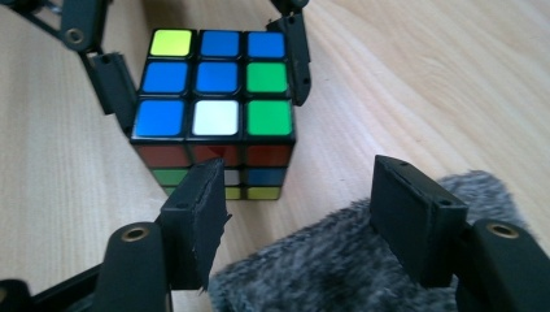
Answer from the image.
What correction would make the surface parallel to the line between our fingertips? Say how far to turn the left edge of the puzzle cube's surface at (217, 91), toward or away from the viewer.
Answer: Turn it 4 degrees away from the viewer.
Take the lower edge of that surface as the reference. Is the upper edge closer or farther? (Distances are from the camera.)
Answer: Farther.
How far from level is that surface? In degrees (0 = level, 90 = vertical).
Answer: 2 degrees.
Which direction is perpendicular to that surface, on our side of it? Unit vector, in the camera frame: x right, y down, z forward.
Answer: [0.07, -0.44, -0.89]
